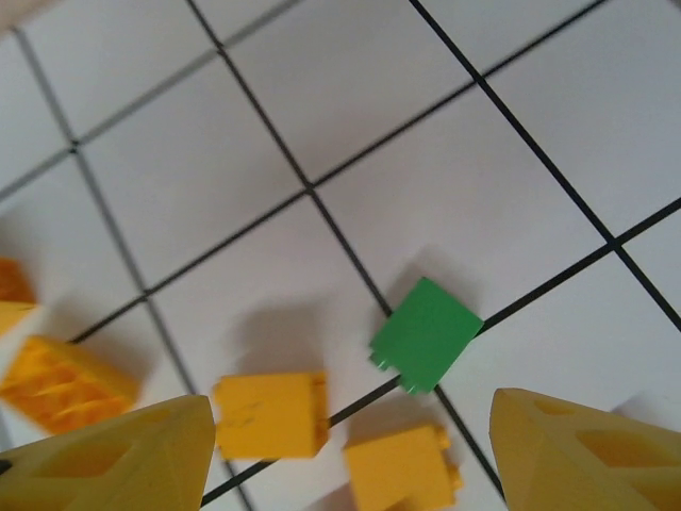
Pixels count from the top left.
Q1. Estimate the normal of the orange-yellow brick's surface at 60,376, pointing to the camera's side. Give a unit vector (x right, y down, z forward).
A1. (-0.16, -0.15, -0.98)

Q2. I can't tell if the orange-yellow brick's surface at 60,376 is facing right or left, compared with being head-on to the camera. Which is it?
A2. left

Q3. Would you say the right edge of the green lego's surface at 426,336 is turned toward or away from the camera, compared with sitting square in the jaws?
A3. toward

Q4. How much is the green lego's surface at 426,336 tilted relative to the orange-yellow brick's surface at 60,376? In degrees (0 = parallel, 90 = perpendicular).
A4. 2 degrees

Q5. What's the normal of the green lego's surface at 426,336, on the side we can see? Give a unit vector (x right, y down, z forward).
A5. (-0.16, -0.18, -0.97)

